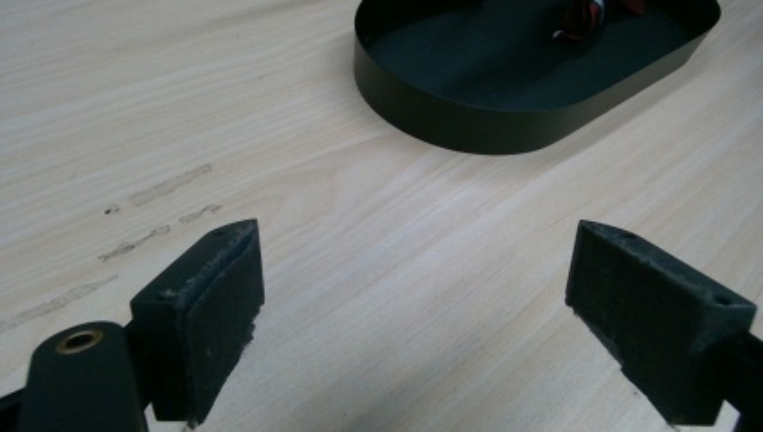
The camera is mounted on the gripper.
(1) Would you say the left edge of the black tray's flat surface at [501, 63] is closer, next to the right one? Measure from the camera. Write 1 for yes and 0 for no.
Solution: 1
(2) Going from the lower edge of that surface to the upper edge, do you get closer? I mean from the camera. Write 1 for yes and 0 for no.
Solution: 0
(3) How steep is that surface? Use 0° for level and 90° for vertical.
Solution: 1 deg.
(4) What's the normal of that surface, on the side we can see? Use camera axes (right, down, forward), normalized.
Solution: x=0.08, y=-0.56, z=-0.83
